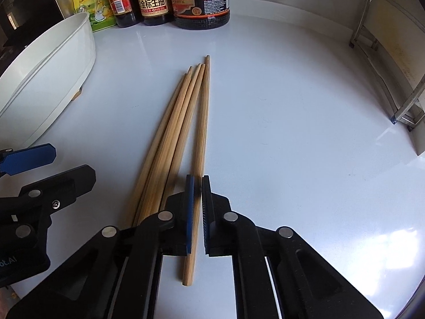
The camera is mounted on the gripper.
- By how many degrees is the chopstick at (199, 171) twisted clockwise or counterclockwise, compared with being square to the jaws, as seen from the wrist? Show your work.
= Ends: upper (207, 55); lower (189, 286)
Axis, lower to upper (right, down, forward): (0.04, -0.92, 0.38)
Fingers: (-0.09, -0.35, 0.93)
Result: CW by 6 degrees.
